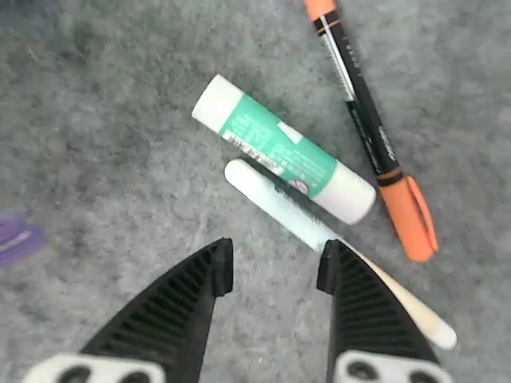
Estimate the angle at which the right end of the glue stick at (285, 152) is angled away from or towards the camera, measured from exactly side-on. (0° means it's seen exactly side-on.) 8° away from the camera.
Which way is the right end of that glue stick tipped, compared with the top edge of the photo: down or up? Down.
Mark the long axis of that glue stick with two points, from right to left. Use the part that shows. (366, 213) and (204, 91)
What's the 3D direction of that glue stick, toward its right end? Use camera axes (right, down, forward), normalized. [0.80, 0.58, 0.13]
